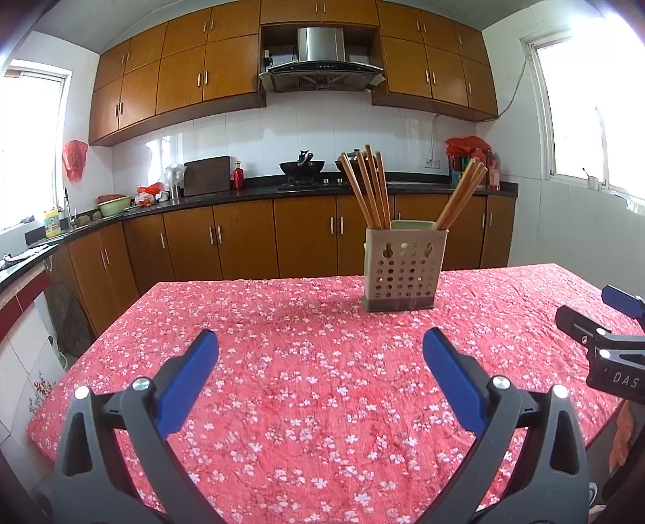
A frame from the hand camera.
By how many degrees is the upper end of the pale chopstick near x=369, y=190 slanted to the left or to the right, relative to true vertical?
15 deg left
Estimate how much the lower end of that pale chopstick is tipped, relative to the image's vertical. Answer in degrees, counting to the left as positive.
-15
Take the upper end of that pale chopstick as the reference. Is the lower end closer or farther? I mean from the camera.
Farther
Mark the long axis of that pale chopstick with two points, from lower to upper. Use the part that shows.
x=379, y=229 and x=358, y=152
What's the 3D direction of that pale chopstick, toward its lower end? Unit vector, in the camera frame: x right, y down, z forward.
[0.33, 0.66, 0.68]
